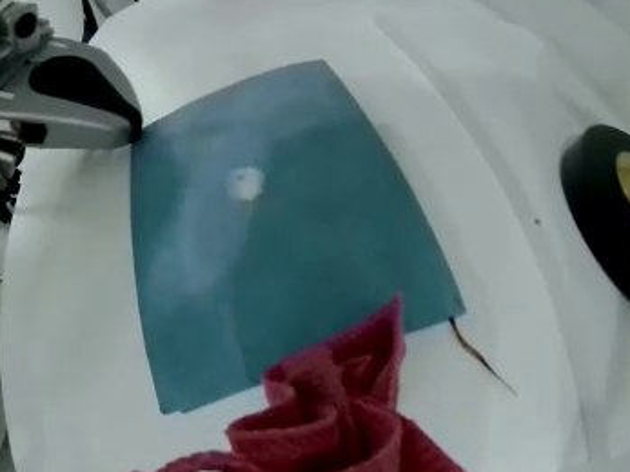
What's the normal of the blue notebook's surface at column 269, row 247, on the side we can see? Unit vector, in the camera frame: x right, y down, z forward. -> x=-0.11, y=-0.55, z=-0.83
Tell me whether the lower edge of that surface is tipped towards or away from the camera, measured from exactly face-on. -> Towards.
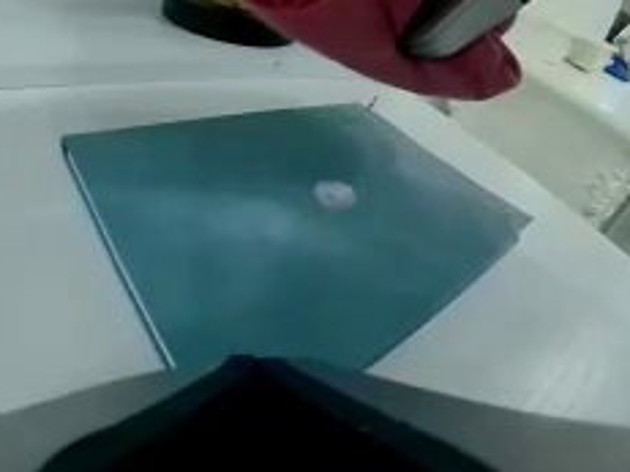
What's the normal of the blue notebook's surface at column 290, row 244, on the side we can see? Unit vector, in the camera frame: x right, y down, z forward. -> x=0.32, y=-0.72, z=-0.62
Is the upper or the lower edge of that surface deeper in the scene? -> Upper.
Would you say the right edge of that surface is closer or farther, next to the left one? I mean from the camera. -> Farther.
